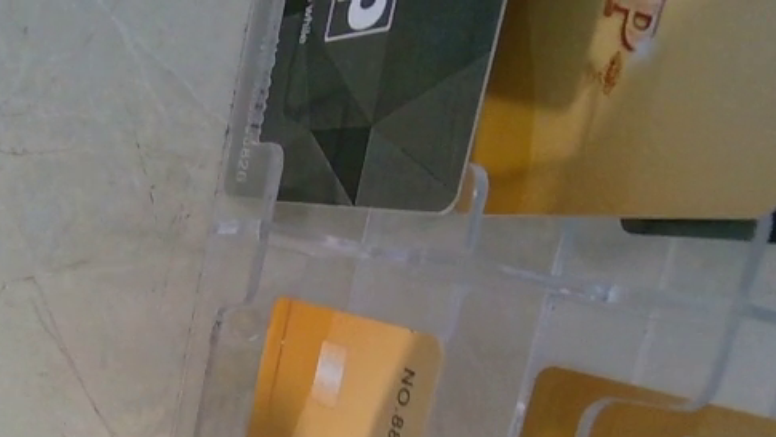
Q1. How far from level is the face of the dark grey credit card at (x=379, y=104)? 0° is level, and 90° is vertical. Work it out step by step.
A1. Normal (right, down, forward): (-0.61, -0.22, -0.76)
Up: (0.36, -0.04, -0.93)
Result: 60°

